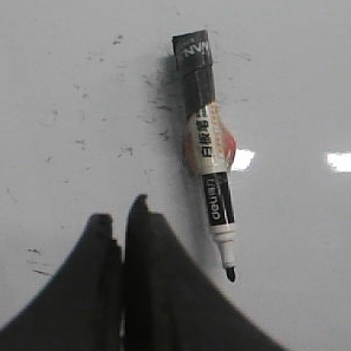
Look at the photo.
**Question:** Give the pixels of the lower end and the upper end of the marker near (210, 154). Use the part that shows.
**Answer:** (231, 280) and (190, 32)

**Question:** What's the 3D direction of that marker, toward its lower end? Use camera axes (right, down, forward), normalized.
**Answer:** (0.16, 0.99, 0.06)

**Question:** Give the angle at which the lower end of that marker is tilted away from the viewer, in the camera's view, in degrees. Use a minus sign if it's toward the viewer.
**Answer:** 2

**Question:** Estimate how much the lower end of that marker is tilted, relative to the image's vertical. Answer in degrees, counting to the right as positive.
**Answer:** 9

